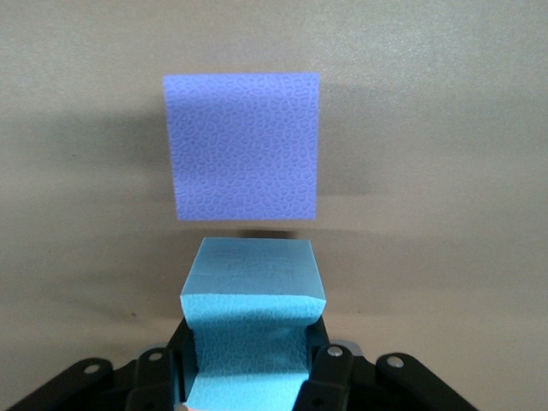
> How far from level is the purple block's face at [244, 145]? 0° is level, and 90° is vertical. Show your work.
Normal (right, down, forward): [-0.04, 0.33, -0.94]
Up: [-0.02, 0.31, -0.95]
Result: 1°.
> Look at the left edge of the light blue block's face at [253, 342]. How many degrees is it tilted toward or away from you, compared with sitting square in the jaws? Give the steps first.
Normal (right, down, forward): [0.00, 0.28, -0.96]
Line between the fingertips: [1.00, -0.01, 0.00]
Result: 0°.
